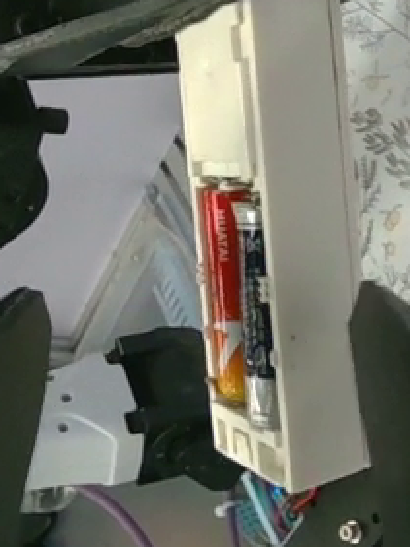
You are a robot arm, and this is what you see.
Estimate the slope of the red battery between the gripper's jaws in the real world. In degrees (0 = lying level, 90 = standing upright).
14°
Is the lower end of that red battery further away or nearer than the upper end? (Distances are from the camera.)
Further away
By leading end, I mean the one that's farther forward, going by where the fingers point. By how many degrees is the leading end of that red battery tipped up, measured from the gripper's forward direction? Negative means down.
45
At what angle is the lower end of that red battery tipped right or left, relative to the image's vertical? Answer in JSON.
{"direction": "right", "degrees": 2}
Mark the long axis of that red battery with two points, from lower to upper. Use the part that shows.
x=228, y=405 and x=219, y=185
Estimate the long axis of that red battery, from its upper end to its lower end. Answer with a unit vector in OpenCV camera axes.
[0.04, 0.98, 0.19]
